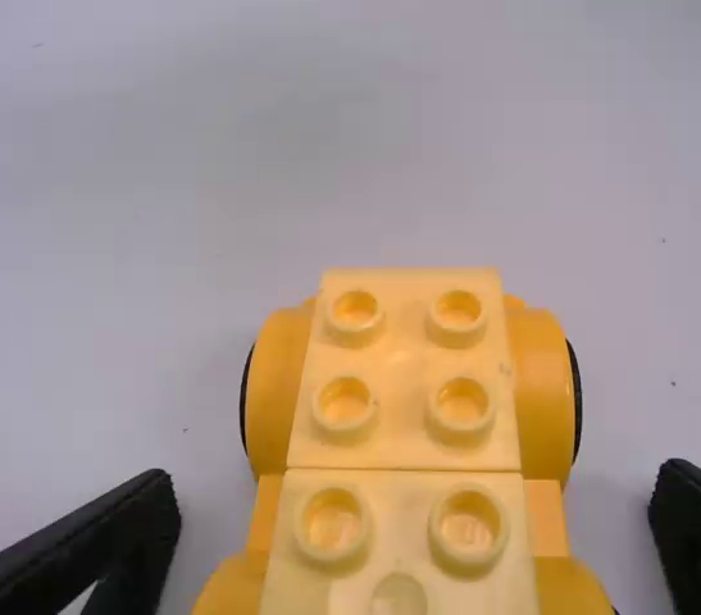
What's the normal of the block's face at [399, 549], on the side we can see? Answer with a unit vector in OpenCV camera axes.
[-0.14, -0.67, -0.73]

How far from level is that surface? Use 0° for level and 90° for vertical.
4 degrees

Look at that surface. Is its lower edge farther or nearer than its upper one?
nearer

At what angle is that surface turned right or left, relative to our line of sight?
4 degrees left

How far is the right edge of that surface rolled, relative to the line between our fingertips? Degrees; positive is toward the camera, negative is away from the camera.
2

